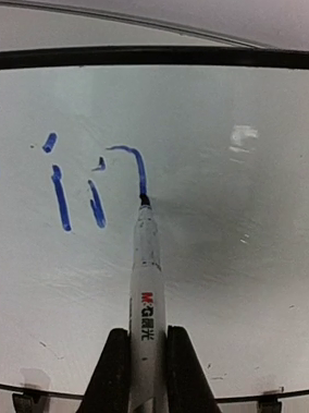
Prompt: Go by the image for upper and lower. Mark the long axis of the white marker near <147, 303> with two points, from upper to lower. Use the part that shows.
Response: <148, 194> and <147, 412>

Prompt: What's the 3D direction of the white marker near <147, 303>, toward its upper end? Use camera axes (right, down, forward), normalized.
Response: [-0.01, -0.59, 0.81]

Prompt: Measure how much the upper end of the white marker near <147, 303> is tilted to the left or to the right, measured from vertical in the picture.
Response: 0°.

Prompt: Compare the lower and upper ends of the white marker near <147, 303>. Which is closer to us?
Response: The lower end.

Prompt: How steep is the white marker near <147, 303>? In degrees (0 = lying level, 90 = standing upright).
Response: 21°.

